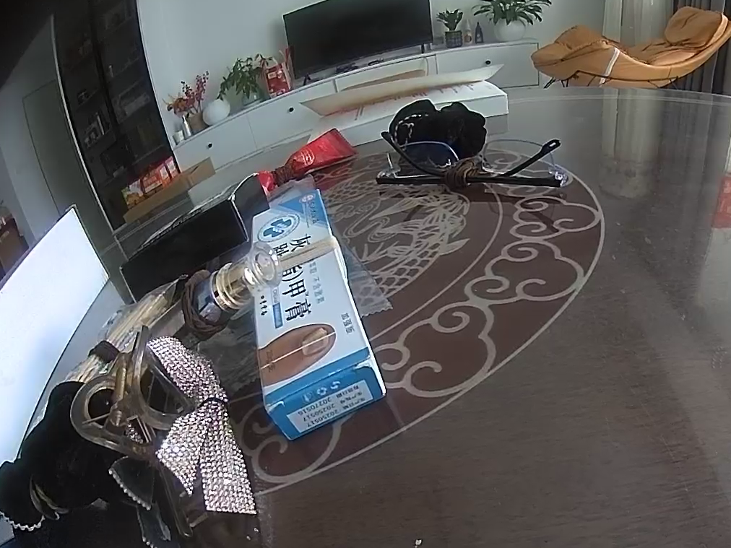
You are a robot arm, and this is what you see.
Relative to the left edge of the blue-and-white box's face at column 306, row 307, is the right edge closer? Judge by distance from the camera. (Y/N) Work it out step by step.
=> Normal (right, down, forward): (-0.26, -0.76, -0.60)
Result: Y
